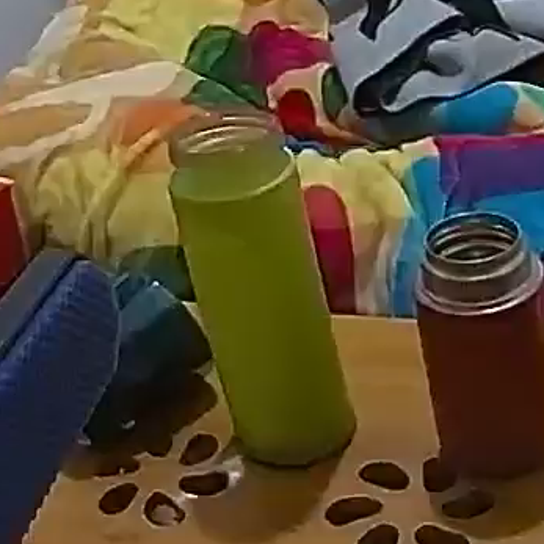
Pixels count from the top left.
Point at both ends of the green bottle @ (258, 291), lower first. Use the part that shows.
(307, 464) and (216, 116)

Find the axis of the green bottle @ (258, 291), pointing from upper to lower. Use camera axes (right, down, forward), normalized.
(0.20, 0.85, 0.49)

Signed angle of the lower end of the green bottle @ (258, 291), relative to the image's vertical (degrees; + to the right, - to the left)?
15

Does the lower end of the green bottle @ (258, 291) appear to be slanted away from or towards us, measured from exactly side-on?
away from us

